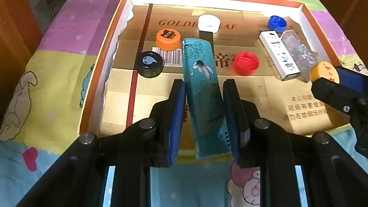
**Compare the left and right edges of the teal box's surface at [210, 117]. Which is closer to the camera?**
Left.

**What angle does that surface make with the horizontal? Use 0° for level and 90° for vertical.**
13°.

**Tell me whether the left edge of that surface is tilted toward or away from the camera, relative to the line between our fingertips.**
Toward.

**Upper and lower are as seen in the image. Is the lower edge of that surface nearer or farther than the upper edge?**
Nearer.

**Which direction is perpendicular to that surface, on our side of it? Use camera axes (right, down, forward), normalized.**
x=0.15, y=-0.27, z=-0.95

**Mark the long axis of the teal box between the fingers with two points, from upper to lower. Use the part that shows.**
[195, 37] and [215, 156]

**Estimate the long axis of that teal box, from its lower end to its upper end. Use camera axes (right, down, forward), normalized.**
x=-0.11, y=-0.96, z=0.26

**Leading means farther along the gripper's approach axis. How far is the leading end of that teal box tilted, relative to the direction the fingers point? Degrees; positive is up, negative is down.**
40

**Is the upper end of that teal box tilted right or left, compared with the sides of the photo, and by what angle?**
Left by 10°.

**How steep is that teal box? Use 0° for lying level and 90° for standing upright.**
12°.

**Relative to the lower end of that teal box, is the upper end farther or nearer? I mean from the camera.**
Farther.

